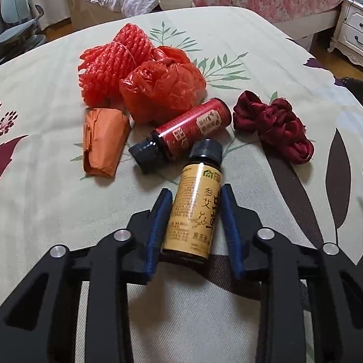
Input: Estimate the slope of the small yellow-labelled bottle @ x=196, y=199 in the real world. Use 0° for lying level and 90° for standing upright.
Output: 1°
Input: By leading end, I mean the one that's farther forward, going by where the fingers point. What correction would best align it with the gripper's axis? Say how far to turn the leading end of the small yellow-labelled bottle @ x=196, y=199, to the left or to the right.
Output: turn it 13° left
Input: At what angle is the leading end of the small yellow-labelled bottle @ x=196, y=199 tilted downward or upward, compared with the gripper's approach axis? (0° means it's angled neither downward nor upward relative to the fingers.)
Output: 37° up
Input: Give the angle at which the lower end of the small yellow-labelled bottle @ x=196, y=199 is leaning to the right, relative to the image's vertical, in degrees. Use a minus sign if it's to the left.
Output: -10
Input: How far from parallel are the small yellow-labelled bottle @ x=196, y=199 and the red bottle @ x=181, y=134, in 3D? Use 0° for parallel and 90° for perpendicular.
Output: 42°
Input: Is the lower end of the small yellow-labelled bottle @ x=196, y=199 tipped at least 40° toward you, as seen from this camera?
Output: no
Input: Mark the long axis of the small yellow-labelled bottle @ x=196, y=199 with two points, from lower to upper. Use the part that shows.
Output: x=184, y=259 and x=207, y=138
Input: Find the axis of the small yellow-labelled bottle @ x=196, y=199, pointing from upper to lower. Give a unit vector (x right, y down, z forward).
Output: x=-0.20, y=0.88, z=-0.43
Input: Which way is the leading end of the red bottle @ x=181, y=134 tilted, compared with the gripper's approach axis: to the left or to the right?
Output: right
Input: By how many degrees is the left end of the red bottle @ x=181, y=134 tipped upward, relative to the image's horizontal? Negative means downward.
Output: -35
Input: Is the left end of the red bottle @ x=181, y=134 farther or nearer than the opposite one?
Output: nearer
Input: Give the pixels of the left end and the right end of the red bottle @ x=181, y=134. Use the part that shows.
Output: x=138, y=165 and x=226, y=104
